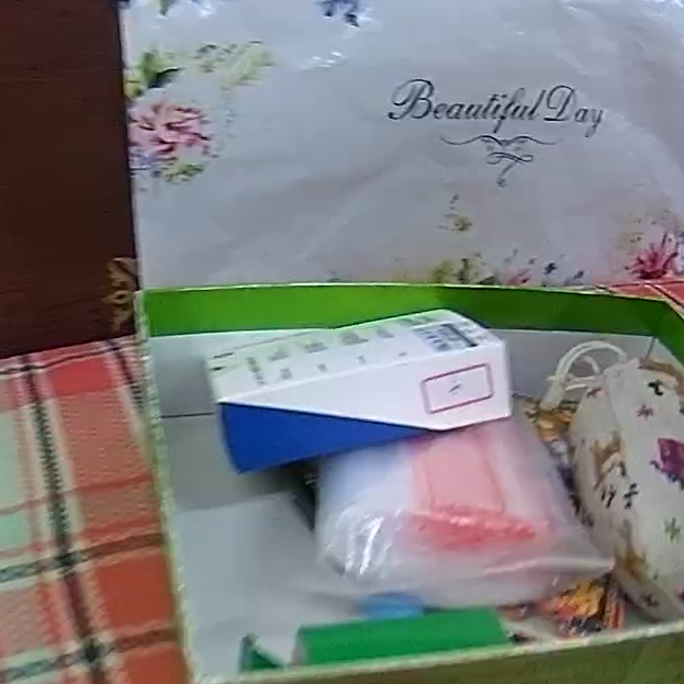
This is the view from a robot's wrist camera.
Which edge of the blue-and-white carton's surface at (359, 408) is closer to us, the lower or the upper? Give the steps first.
Normal (right, down, forward): (0.21, 0.13, -0.97)
Result: The upper edge.
